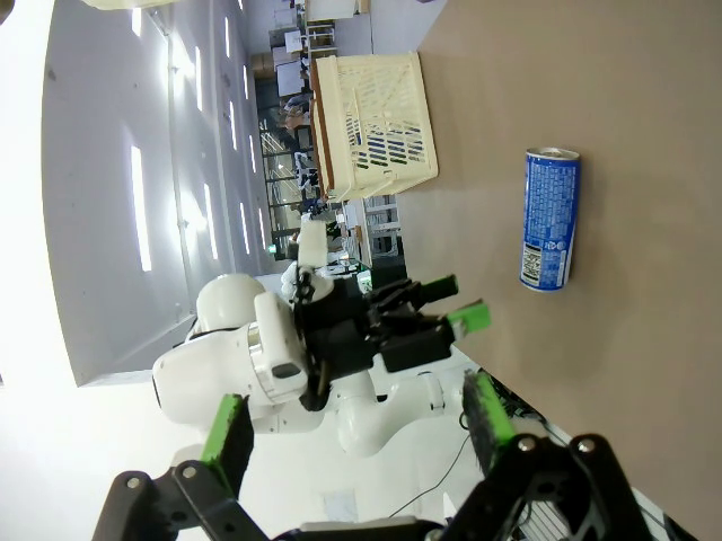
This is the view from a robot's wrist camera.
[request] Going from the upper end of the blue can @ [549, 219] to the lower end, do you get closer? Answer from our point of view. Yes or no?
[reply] No.
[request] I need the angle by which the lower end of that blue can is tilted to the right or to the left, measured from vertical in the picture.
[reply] Left by 4 degrees.
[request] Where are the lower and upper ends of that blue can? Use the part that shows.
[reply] [541, 290] and [552, 147]
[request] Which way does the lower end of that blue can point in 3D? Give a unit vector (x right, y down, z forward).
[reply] (0.09, 0.91, 0.41)
